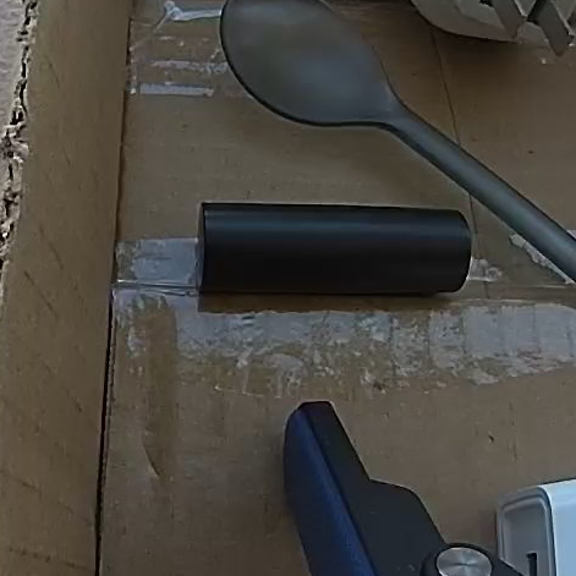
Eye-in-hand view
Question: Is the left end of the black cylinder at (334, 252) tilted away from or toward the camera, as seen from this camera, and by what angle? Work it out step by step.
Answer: Ends: left (196, 245); right (472, 259)
Axis, right to left (right, down, forward): x=-0.99, y=-0.05, z=-0.13
Result: 11° toward

